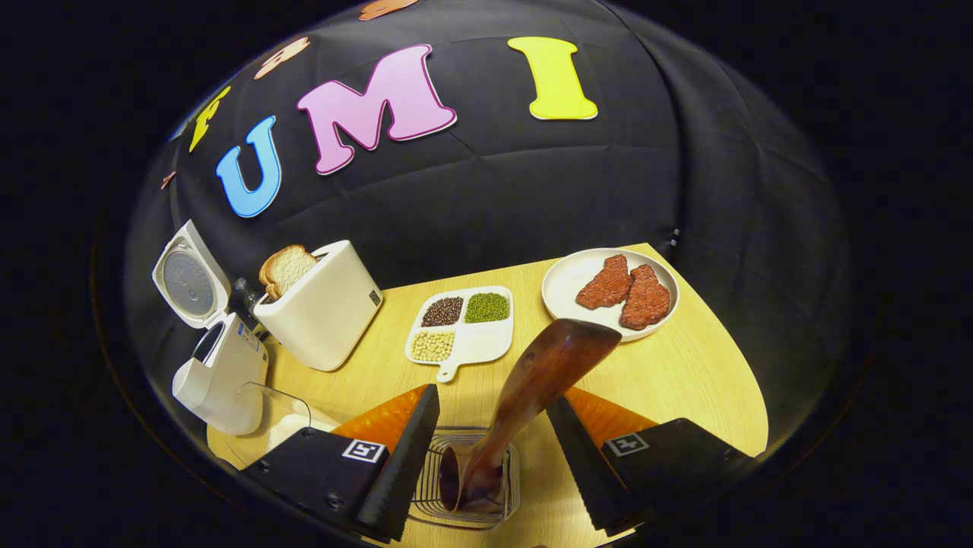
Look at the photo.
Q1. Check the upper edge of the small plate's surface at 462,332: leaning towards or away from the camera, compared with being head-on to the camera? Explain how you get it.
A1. Normal (right, down, forward): [-0.28, -0.79, -0.54]
Result: away from the camera

